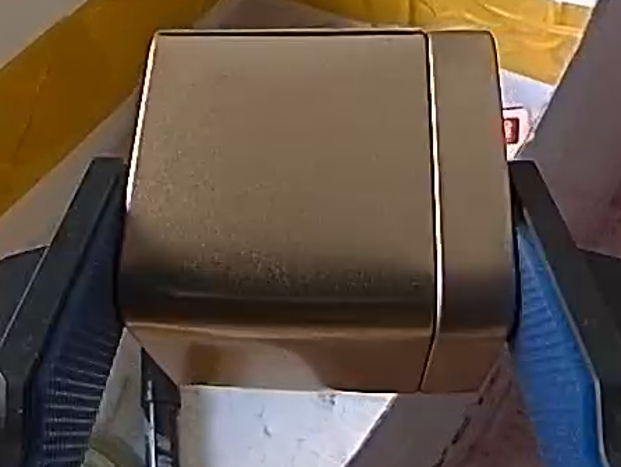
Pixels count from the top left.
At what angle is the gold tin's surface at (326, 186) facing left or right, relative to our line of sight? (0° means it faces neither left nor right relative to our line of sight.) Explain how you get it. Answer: Normal (right, down, forward): [-0.07, -0.36, -0.93]
Result: Left by 3 deg
